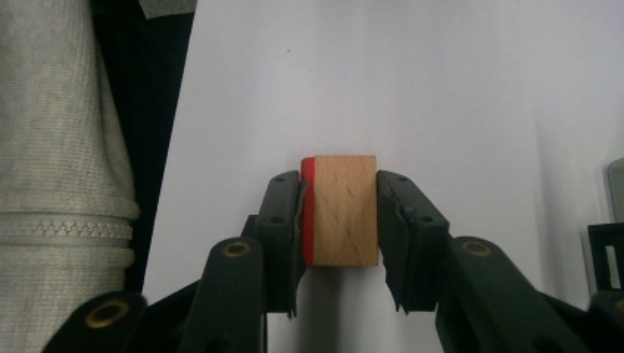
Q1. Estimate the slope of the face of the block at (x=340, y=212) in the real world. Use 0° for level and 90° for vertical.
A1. 2 degrees

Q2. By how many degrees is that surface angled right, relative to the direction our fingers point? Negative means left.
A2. -1

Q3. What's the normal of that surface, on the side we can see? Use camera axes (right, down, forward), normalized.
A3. (-0.01, -0.24, -0.97)

